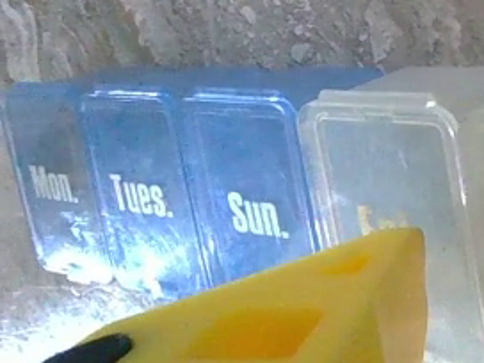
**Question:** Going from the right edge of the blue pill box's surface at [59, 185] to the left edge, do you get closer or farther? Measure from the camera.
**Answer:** Farther.

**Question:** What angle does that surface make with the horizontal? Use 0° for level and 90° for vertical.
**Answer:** 7°.

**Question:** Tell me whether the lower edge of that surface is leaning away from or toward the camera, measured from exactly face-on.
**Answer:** Away.

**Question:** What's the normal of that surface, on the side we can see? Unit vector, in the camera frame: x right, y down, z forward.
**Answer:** [-0.75, 0.37, -0.55]

